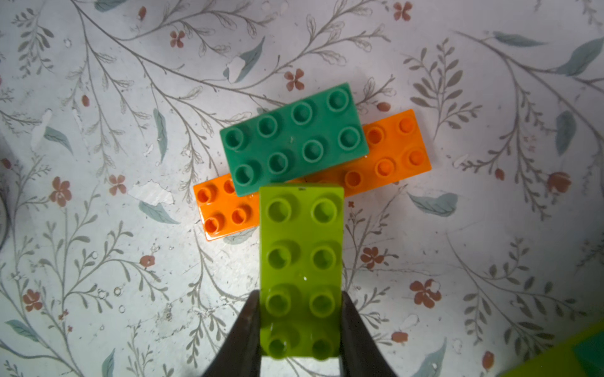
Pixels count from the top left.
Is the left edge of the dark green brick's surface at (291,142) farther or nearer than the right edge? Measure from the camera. farther
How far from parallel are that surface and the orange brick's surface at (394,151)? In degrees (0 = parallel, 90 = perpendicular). 5 degrees
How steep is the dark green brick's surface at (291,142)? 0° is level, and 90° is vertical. 0 degrees
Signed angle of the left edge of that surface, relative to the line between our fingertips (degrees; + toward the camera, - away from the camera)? -6
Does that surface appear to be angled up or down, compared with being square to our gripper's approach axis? up
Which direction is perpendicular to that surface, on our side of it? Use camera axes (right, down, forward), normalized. [-0.10, 0.00, -1.00]
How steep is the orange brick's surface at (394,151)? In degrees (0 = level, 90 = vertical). 5 degrees
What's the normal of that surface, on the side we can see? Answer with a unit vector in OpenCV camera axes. [-0.05, 0.07, -1.00]
